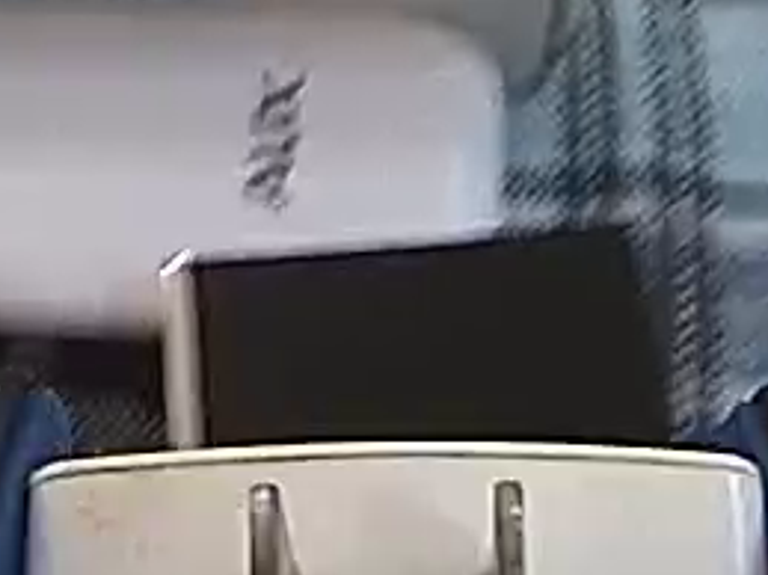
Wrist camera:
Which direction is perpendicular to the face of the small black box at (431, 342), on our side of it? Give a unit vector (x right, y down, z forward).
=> [0.02, -0.56, -0.83]
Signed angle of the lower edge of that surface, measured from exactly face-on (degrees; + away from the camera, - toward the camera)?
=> -32
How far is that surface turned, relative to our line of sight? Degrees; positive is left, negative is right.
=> -3
